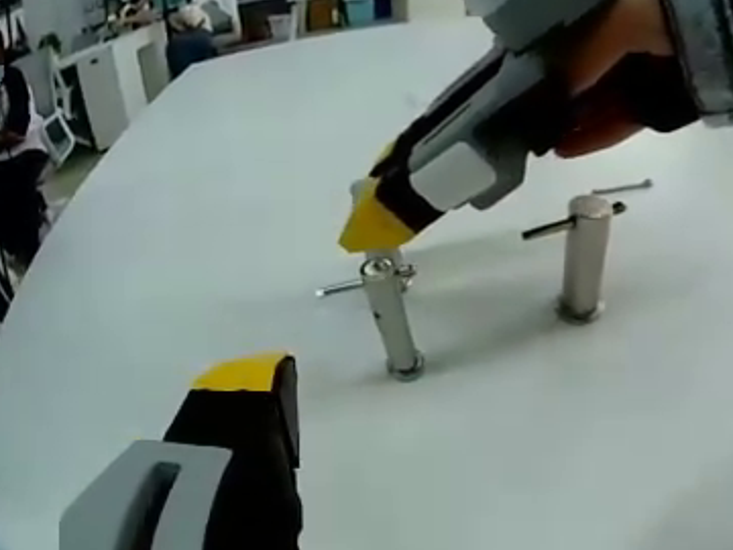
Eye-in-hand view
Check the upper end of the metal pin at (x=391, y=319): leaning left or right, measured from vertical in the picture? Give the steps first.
Ends: upper (x=375, y=257); lower (x=410, y=379)
Result: left

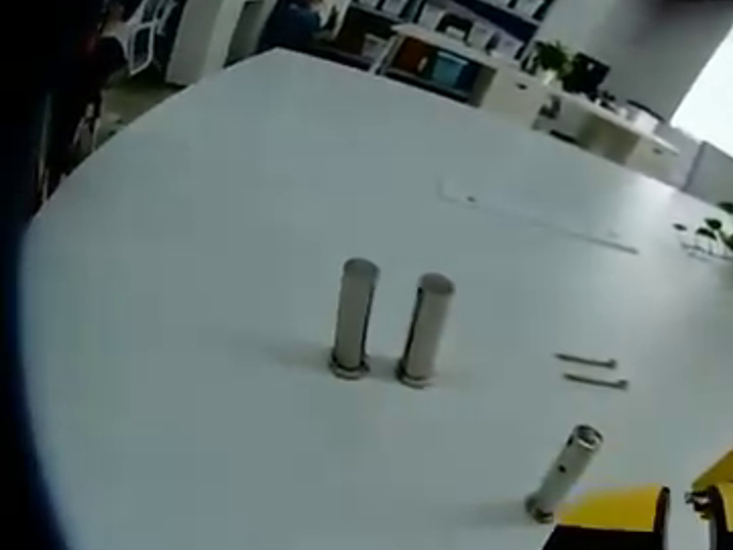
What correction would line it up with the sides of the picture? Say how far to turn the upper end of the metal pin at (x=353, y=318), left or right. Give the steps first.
Ends: upper (x=363, y=259); lower (x=347, y=378)
Result: turn it left by 7°

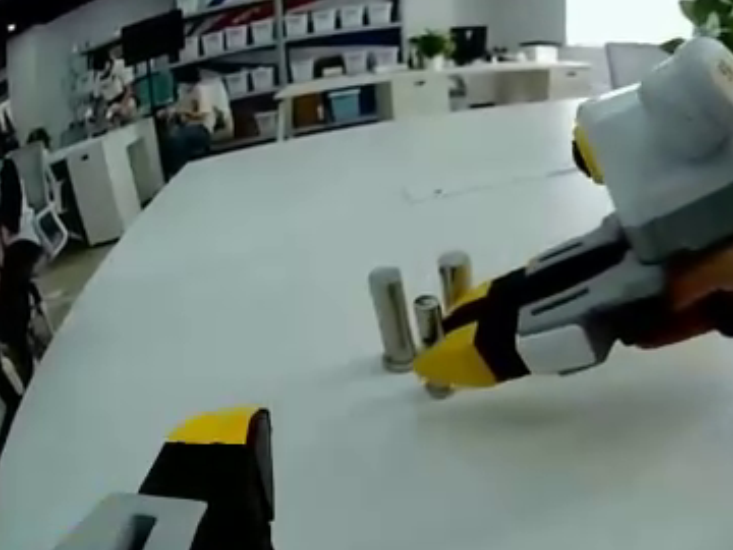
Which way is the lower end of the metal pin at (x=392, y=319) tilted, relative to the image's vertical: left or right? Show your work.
Ends: lower (x=403, y=371); upper (x=383, y=267)
Result: right

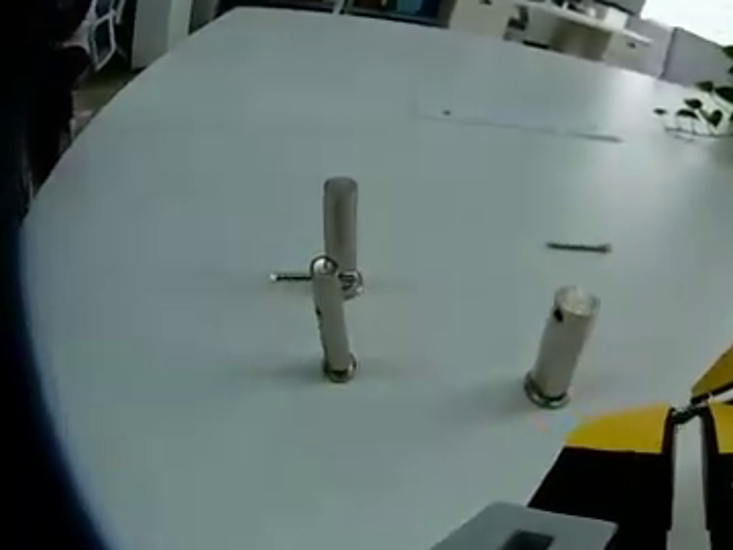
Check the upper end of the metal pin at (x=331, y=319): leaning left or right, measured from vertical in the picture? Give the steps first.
Ends: upper (x=323, y=257); lower (x=343, y=381)
Result: left

